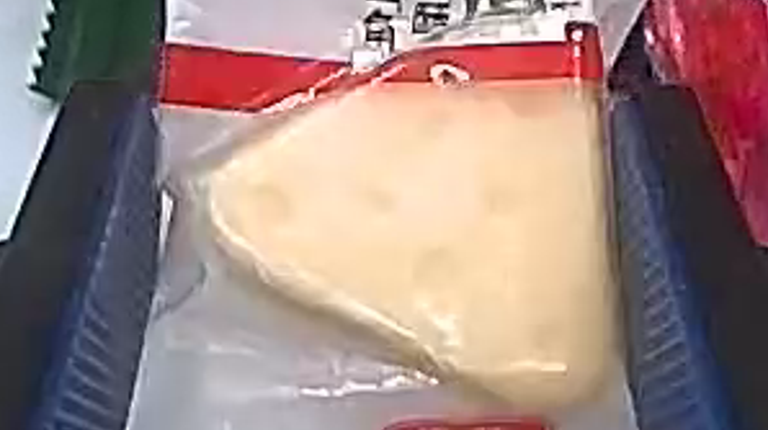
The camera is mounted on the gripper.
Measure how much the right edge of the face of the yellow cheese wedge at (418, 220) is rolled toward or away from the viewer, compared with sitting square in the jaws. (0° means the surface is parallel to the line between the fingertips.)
2 deg toward the viewer
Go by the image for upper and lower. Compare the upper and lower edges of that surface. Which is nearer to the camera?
The lower edge
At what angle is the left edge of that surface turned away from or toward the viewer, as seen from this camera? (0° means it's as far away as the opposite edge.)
0 deg
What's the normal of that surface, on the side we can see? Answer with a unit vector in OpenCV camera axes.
[-0.02, -0.31, -0.95]
